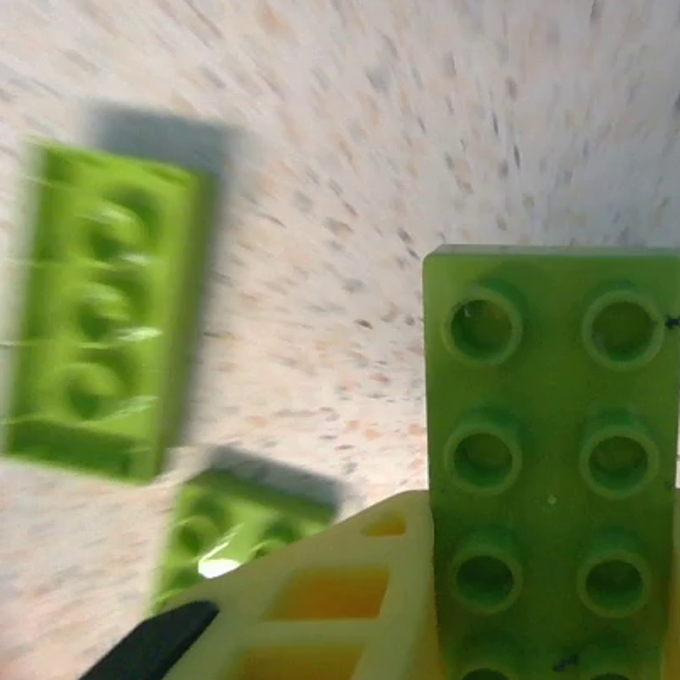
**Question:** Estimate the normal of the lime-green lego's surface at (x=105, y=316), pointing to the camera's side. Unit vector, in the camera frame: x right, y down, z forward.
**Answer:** [-0.27, 0.19, -0.94]

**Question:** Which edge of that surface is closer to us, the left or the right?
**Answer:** right

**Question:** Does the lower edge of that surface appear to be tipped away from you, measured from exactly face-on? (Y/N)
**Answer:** Y

